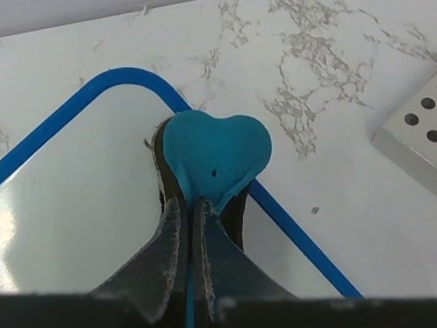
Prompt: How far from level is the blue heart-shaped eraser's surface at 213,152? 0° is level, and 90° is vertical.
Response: 22 degrees

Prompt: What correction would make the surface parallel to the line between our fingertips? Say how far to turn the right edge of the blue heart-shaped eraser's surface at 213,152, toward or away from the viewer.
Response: turn it toward the viewer by 4 degrees

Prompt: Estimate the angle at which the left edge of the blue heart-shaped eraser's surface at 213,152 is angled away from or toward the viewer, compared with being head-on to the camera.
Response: toward by 6 degrees

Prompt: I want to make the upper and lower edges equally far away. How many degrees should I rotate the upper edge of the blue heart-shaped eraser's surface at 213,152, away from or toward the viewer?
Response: turn it toward the viewer by 6 degrees

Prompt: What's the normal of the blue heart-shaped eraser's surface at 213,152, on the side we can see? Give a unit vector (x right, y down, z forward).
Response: [0.11, -0.08, -0.99]

